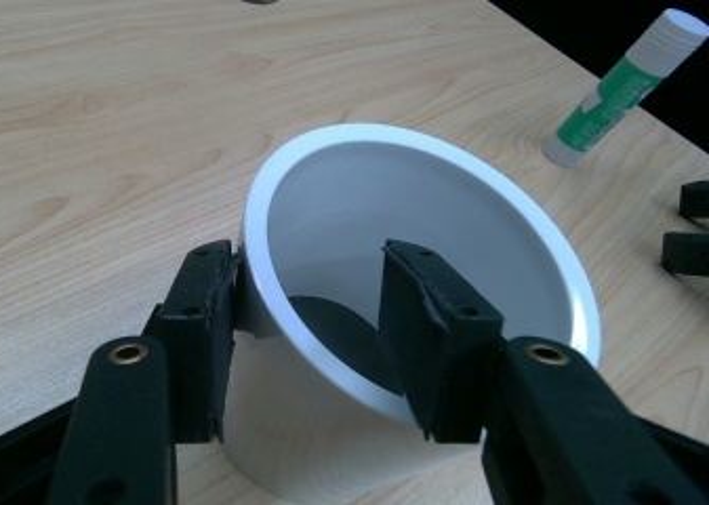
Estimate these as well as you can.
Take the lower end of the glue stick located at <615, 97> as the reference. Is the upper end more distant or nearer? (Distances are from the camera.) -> nearer
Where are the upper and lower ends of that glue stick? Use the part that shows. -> <695, 17> and <552, 161>
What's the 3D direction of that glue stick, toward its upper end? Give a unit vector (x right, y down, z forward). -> [0.35, -0.56, -0.75]
